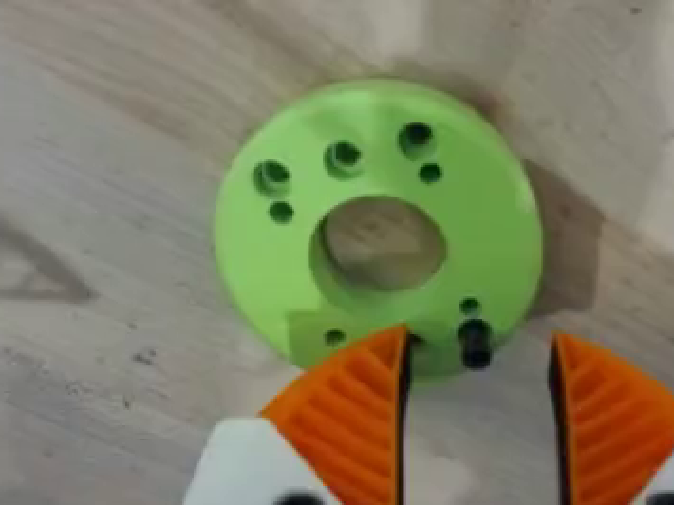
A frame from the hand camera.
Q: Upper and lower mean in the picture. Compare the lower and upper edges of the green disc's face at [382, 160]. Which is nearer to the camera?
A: upper
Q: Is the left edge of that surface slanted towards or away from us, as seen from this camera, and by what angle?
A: 5 degrees away
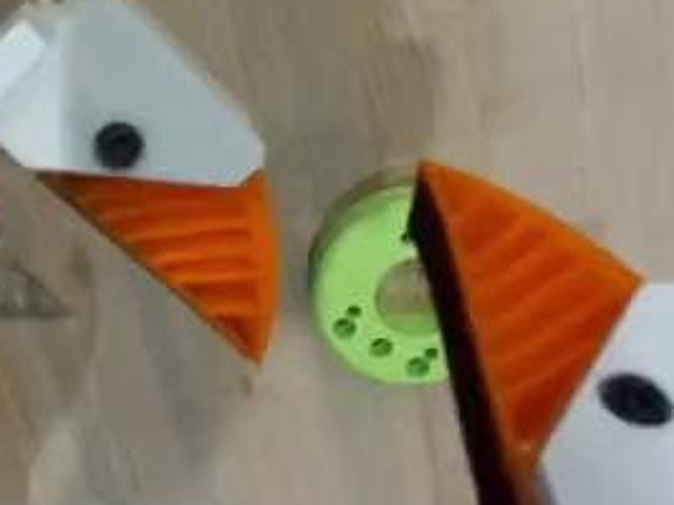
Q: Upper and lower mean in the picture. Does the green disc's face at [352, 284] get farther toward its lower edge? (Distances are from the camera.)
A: yes
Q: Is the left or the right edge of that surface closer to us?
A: left
